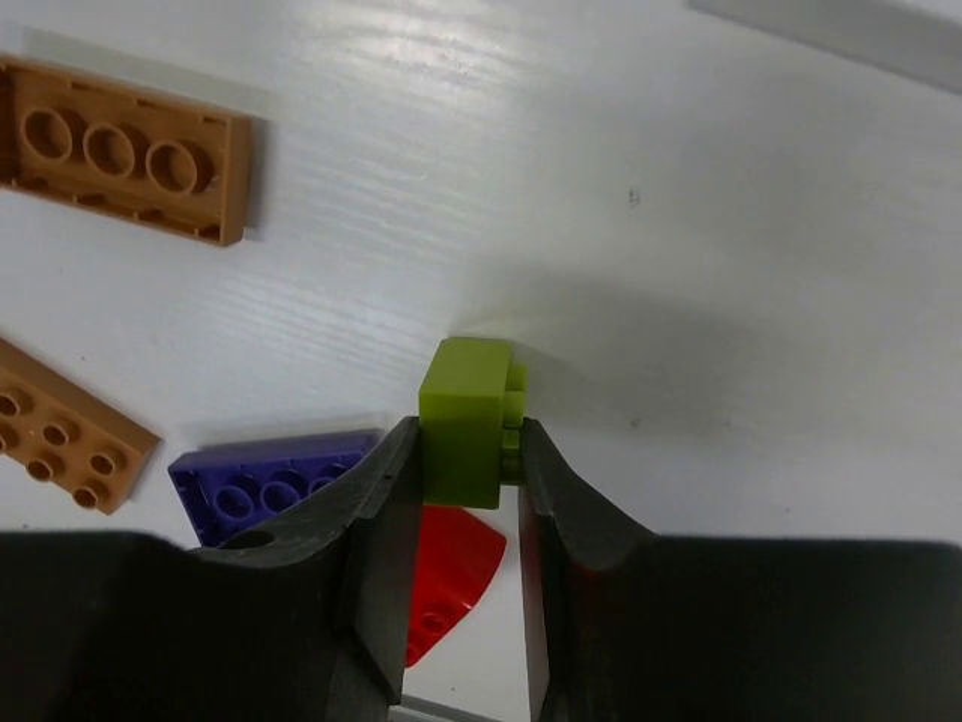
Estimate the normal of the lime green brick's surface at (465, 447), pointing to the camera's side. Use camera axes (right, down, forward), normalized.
x=-0.09, y=0.39, z=-0.92
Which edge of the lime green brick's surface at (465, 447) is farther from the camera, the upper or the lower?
lower
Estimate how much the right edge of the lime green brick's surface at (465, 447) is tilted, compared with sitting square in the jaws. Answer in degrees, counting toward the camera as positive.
3
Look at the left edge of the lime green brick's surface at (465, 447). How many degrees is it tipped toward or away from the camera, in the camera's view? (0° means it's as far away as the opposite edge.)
7 degrees away
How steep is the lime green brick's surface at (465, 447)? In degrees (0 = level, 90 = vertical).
3 degrees
